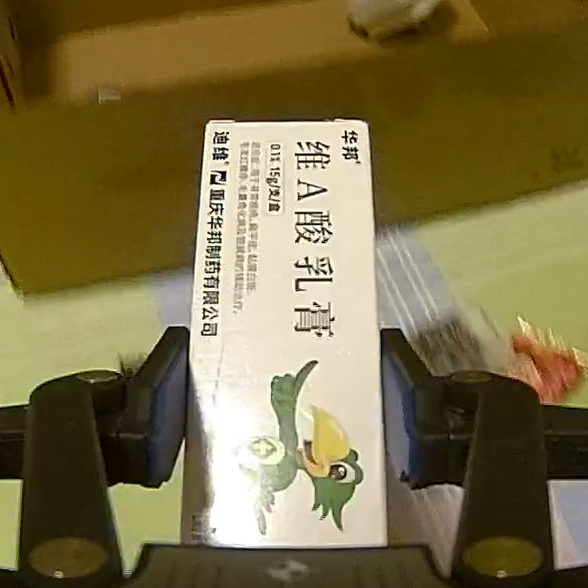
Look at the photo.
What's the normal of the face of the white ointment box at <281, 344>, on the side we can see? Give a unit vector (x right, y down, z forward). (-0.01, -0.39, -0.92)
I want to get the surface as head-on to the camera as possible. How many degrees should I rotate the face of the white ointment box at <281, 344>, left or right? Turn it 2 degrees right.
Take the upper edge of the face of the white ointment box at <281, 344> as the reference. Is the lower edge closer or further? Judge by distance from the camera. Closer.
